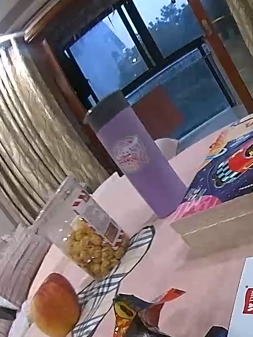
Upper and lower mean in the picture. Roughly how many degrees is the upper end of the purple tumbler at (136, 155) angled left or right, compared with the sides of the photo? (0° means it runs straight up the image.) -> 34 degrees left
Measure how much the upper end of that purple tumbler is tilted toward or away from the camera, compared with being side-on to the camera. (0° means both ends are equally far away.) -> 4 degrees toward
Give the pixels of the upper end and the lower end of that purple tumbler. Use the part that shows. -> (101, 100) and (175, 209)
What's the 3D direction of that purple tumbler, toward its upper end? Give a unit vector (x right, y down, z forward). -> x=-0.62, y=-0.78, z=-0.09
